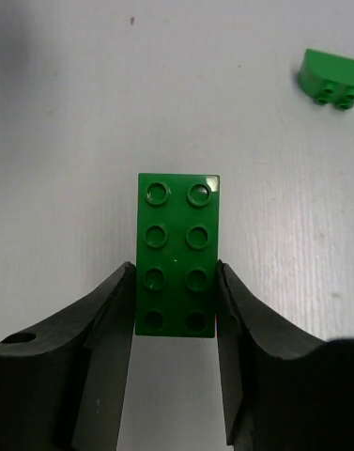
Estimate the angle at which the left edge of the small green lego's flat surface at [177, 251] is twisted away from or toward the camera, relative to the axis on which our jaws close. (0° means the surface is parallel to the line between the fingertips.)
0°
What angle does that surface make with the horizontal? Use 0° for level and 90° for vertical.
7°
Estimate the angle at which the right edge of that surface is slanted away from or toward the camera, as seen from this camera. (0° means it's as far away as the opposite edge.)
toward by 3°
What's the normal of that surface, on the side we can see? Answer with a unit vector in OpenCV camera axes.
x=-0.04, y=-0.08, z=-1.00
